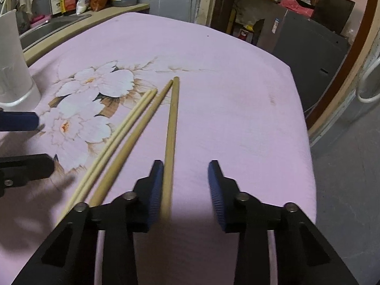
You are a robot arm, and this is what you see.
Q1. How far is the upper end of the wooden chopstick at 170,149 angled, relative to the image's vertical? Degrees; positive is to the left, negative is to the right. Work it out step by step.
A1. Ends: upper 177,76; lower 164,221
Result: -5

